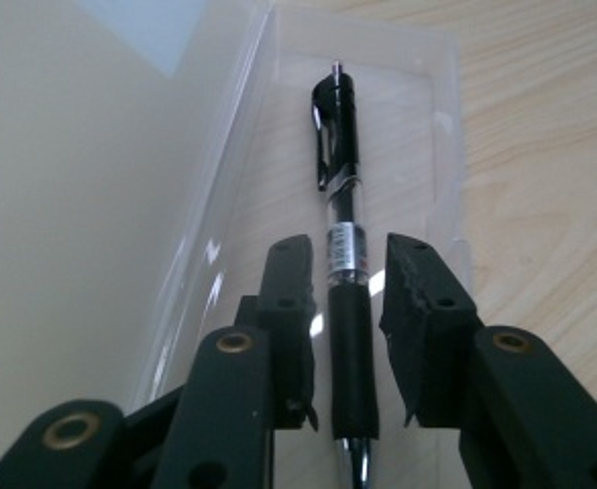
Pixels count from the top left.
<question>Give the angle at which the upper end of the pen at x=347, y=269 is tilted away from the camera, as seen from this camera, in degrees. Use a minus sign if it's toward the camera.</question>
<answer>32</answer>
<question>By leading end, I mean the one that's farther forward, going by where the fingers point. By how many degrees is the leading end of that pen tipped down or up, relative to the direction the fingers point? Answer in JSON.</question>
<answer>{"direction": "up", "degrees": 43}</answer>
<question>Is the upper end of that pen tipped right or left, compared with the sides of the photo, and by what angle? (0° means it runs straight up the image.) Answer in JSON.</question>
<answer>{"direction": "left", "degrees": 4}</answer>
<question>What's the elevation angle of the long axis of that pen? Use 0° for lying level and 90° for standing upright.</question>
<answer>1 degree</answer>
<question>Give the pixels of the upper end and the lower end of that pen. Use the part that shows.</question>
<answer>x=333, y=62 and x=361, y=488</answer>
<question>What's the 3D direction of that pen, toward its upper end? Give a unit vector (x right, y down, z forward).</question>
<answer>(-0.01, -0.87, 0.49)</answer>
